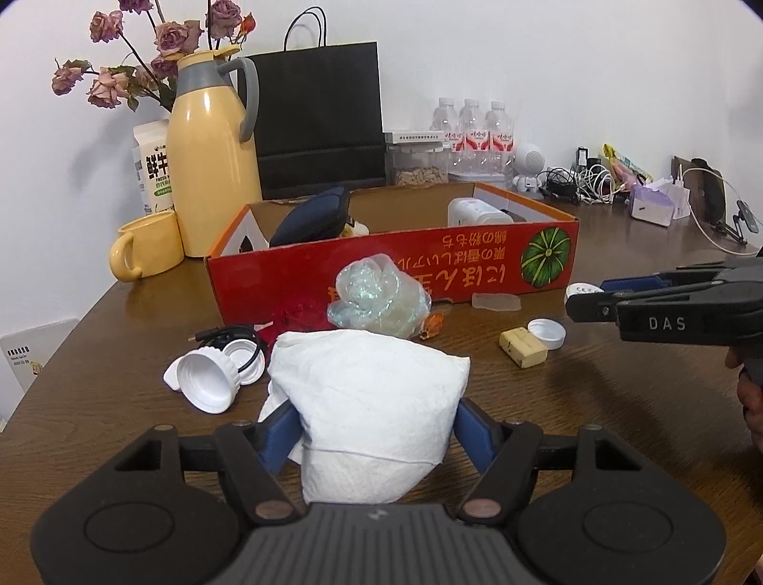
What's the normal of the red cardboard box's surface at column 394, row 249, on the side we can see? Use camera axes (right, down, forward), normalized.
(0.22, 0.46, -0.86)
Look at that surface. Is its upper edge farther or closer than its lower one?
closer
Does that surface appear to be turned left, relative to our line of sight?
no
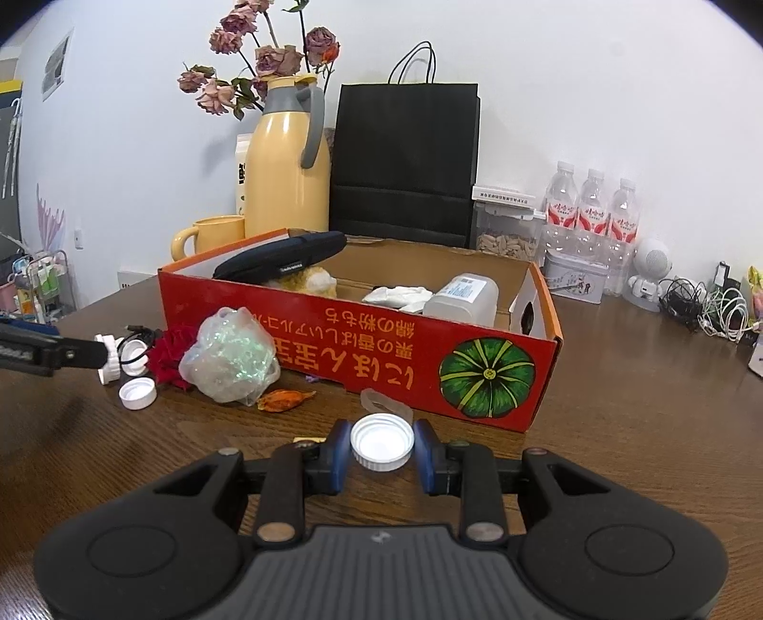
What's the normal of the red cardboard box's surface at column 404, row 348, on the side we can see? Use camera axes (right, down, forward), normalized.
(-0.32, 0.37, -0.87)
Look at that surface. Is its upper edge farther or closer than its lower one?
closer
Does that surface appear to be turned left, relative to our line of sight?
yes
